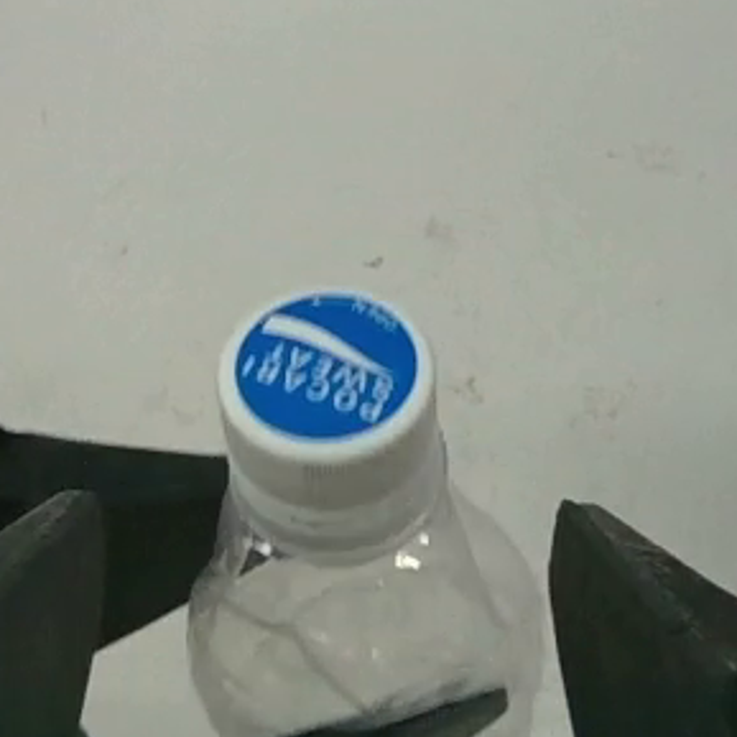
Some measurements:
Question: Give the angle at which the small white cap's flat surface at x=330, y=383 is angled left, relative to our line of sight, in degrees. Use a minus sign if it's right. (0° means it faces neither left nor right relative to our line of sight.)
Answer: 5

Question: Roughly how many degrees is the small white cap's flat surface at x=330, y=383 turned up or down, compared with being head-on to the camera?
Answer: Up by 35 degrees

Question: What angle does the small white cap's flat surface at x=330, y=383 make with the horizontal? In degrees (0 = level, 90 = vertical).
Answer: 18 degrees

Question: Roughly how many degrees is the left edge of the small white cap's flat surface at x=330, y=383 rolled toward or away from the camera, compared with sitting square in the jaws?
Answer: Away by 4 degrees

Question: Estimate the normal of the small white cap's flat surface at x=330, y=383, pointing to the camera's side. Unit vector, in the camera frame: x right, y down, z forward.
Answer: (-0.05, -0.59, -0.81)

